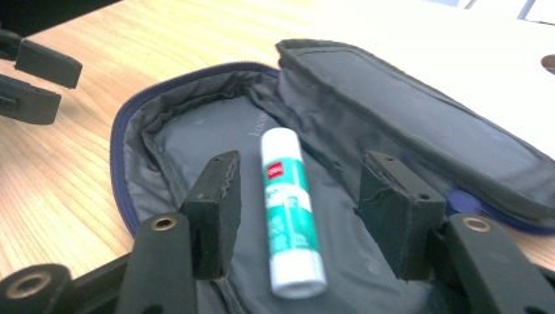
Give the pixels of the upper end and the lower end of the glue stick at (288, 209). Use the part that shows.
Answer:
(276, 128) and (300, 298)
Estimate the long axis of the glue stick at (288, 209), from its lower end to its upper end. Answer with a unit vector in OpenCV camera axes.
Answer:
x=-0.10, y=-0.76, z=0.64
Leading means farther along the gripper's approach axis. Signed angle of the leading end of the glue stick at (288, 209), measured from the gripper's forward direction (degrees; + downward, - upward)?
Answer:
-32
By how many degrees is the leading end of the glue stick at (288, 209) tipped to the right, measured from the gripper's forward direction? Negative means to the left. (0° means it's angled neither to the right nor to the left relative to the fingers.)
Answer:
-6
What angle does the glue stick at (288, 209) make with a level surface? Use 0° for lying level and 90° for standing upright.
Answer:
1°
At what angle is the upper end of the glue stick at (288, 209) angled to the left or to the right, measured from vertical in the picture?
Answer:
To the left by 8°
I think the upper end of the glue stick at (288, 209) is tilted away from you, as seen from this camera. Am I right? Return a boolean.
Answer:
True
